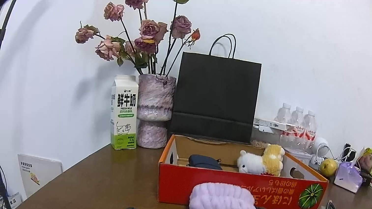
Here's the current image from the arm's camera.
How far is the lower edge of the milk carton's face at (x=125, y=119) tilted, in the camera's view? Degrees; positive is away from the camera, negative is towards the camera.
7
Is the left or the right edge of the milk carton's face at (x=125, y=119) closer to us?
The left edge.
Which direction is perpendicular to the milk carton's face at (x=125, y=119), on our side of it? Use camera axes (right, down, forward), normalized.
(0.54, 0.07, -0.84)
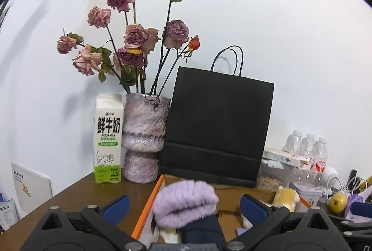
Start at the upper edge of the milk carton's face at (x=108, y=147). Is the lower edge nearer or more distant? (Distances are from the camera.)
More distant.
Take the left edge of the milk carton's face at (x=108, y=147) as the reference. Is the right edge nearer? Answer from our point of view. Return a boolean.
False
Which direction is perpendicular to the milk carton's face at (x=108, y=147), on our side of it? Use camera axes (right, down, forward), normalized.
(0.54, 0.12, -0.83)
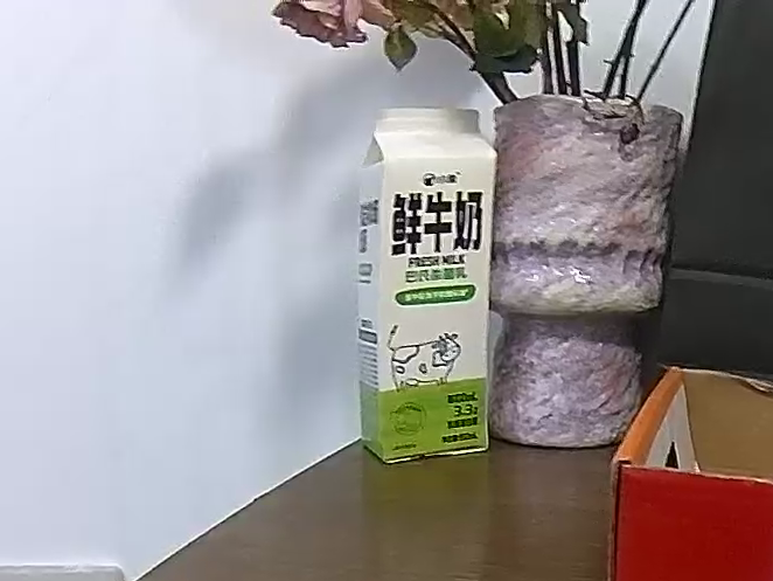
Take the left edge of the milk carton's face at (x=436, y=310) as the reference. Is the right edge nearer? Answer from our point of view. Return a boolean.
False
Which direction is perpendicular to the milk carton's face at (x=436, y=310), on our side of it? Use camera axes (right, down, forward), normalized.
(0.21, 0.03, -0.98)
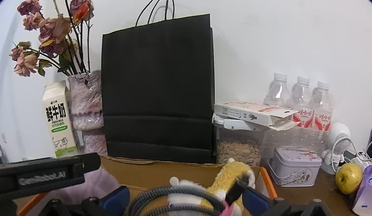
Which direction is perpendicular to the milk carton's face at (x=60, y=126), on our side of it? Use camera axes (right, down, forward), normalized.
(0.43, 0.15, -0.89)
